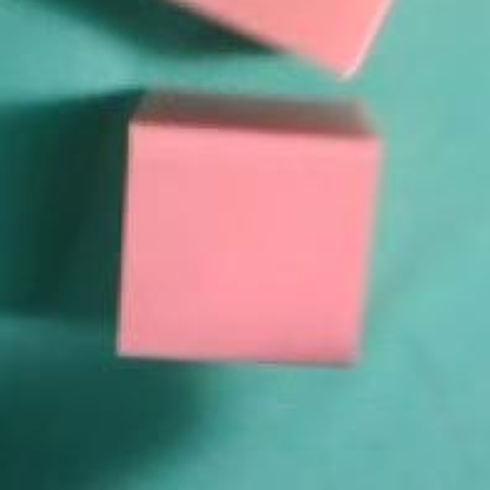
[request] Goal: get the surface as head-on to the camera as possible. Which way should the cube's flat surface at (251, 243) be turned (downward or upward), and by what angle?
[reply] turn it up by 18°
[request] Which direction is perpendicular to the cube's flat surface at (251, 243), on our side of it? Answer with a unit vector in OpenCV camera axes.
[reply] [-0.01, 0.31, -0.95]
